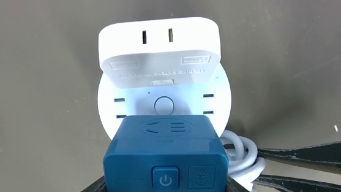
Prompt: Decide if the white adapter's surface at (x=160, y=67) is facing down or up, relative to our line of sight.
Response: down

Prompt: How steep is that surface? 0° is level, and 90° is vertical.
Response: 62°

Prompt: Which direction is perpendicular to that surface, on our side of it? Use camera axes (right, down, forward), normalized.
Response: (0.05, 0.96, -0.26)

